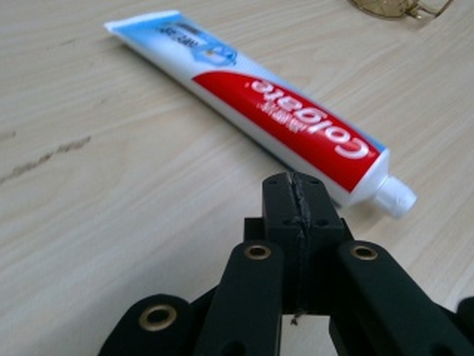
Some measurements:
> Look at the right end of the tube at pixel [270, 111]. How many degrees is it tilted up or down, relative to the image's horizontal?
36° down
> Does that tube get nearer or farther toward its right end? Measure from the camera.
nearer
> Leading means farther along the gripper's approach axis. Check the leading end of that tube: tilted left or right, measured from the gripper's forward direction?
left
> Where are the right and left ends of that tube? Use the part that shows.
[408, 210] and [116, 1]
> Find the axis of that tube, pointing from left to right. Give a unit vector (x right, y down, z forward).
(0.71, 0.60, -0.37)
